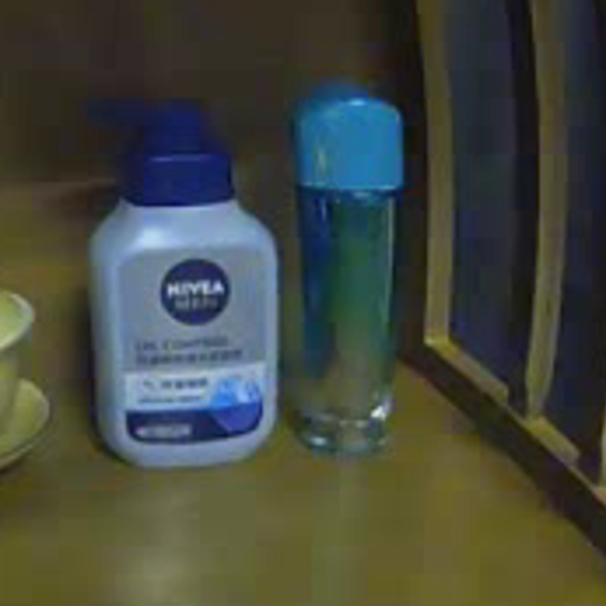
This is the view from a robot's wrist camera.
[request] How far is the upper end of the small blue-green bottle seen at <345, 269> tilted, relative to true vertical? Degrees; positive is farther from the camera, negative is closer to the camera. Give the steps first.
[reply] Ends: upper <342, 85>; lower <330, 453>
Axis, lower to upper (right, down, forward): [0.06, -0.93, -0.36]
Up: [0.04, -0.93, -0.36]
Result: 0
